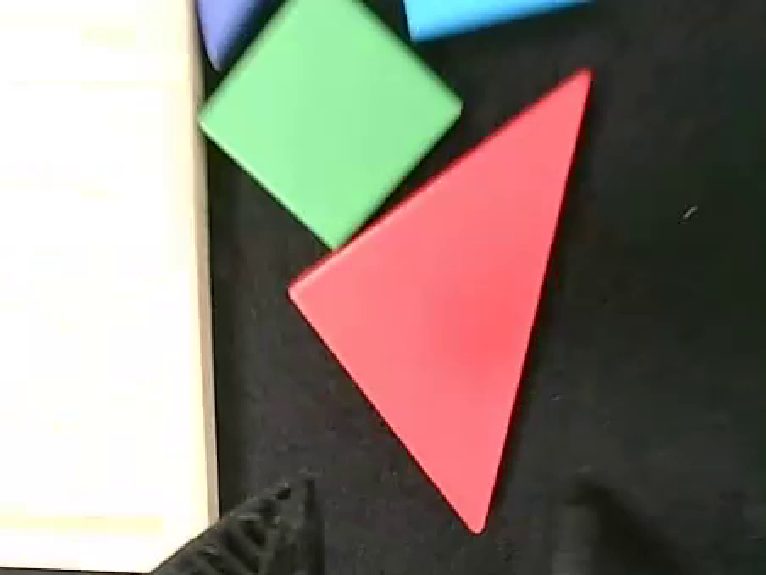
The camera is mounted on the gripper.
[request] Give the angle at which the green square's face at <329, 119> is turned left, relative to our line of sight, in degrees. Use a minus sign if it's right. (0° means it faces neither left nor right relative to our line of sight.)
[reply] 6
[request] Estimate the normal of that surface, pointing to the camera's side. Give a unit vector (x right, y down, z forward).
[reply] (-0.03, 0.22, -0.98)
